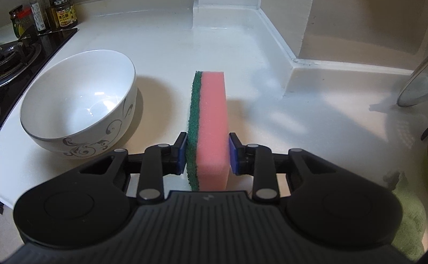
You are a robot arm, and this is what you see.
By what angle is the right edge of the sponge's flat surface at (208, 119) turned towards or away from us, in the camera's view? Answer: Away by 1 degree.
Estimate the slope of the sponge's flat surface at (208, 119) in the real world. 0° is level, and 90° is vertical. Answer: 1 degree.
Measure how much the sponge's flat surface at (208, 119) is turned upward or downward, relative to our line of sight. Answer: Up by 41 degrees.
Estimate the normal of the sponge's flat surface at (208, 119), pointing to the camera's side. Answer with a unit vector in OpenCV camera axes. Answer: x=0.04, y=-0.61, z=-0.79
